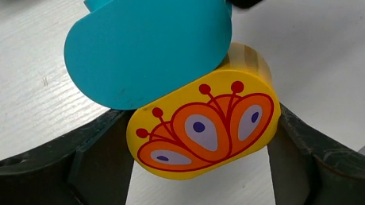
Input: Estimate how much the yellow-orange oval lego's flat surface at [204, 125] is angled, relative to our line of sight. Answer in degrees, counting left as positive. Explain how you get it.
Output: Normal (right, down, forward): [-0.06, 0.54, -0.84]
Result: 0
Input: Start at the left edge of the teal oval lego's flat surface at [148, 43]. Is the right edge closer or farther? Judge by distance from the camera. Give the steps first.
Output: Normal (right, down, forward): [-0.10, 0.49, -0.87]
Result: Closer.
